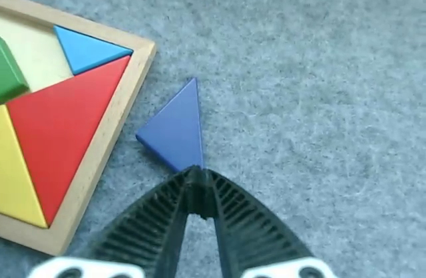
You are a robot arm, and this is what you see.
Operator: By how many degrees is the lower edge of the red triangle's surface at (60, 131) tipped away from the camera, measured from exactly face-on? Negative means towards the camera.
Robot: -16
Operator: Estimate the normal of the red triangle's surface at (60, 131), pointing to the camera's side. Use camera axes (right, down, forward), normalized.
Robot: [0.06, -0.22, -0.97]
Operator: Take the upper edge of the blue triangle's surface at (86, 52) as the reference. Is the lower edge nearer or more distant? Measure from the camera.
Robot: Nearer
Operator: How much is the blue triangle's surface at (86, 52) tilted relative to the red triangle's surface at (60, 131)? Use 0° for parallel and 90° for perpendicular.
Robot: 2 degrees
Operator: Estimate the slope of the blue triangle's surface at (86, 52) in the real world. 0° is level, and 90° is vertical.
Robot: 2 degrees
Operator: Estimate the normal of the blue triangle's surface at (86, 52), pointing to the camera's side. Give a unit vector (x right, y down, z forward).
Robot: [0.05, -0.26, -0.96]
